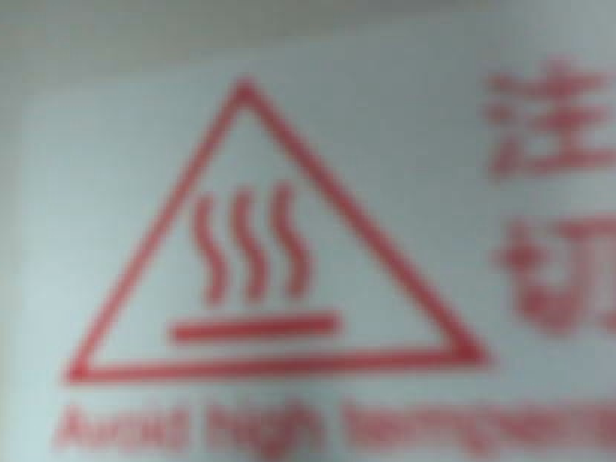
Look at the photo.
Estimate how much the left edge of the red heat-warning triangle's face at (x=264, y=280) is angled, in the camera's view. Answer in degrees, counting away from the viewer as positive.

17

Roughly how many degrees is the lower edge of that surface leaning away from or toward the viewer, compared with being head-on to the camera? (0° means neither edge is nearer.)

Toward the viewer by 13°.

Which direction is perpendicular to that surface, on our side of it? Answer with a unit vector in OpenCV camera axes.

x=-0.23, y=-0.28, z=-0.93

